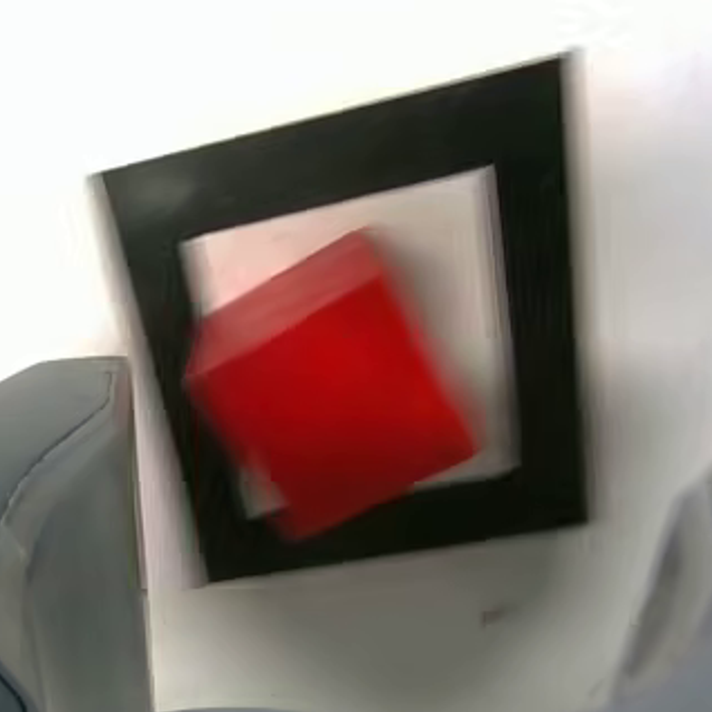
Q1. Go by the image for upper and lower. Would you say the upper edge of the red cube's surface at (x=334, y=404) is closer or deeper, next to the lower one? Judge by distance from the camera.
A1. closer

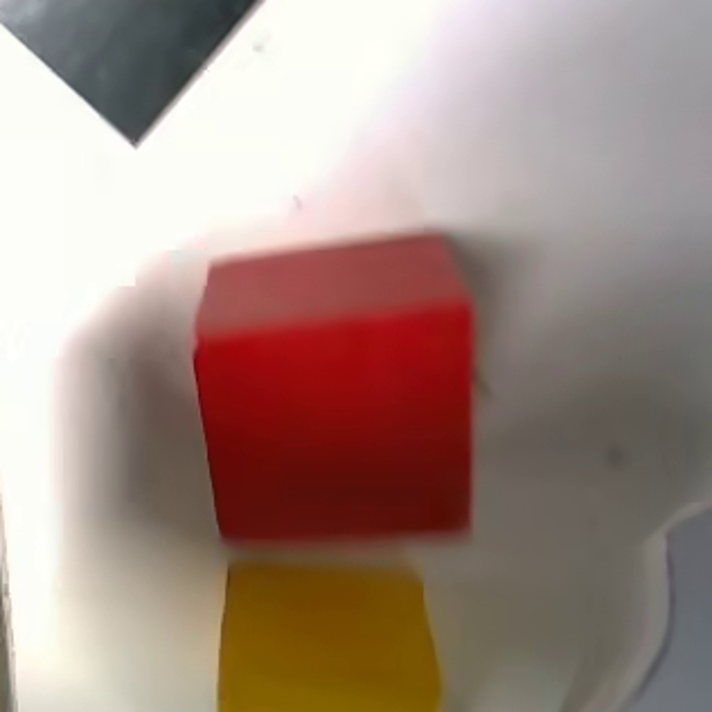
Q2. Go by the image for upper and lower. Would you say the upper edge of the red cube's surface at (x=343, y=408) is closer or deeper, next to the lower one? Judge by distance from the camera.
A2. closer

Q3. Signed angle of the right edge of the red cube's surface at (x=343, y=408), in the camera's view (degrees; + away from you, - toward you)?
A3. 3

